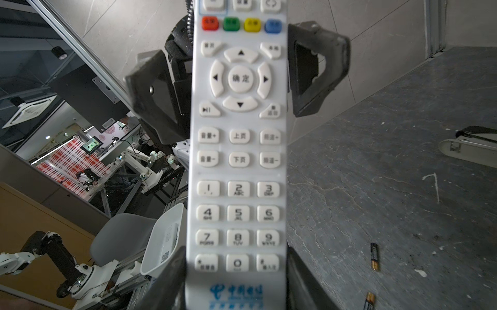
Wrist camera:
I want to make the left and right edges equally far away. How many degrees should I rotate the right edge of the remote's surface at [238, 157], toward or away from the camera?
turn it toward the camera by 3 degrees
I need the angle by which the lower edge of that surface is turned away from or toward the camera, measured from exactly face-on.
toward the camera by 2 degrees
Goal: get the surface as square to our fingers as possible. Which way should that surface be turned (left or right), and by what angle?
turn it left by 3 degrees
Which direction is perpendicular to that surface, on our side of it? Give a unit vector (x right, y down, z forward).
x=0.11, y=-0.05, z=-0.99
